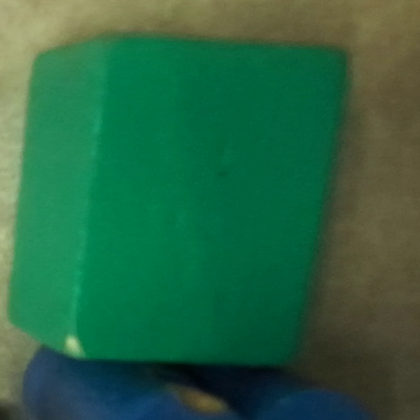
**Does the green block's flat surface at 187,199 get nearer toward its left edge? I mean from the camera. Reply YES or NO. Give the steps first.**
Normal (right, down, forward): x=0.43, y=0.07, z=-0.90
Result: YES

